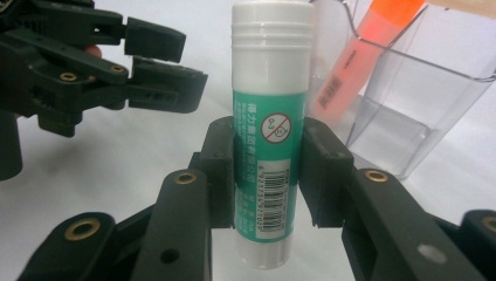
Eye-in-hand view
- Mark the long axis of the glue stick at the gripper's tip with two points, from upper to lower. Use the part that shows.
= <273, 0> and <264, 269>
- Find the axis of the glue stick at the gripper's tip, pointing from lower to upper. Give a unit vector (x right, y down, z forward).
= [0.01, -0.97, -0.23]
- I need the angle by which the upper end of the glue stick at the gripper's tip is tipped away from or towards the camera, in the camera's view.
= Towards the camera by 16°.
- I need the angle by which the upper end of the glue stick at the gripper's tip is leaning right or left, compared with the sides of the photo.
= Right by 2°.
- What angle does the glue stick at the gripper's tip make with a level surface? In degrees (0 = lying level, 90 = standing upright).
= 50°.
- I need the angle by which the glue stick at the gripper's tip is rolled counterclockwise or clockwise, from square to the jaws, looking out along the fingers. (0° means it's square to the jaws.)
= 0°.
